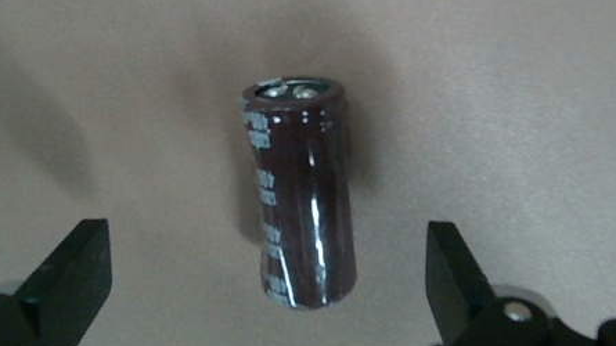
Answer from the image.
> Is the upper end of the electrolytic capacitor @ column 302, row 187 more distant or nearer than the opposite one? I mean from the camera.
nearer
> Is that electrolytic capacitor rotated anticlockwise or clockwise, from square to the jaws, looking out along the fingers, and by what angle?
anticlockwise by 5 deg
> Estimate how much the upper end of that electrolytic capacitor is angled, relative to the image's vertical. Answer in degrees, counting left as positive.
6
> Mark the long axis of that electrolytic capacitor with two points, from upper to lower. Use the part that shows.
column 290, row 76 and column 315, row 308
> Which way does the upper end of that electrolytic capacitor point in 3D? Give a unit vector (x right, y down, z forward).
(-0.10, -0.91, -0.39)
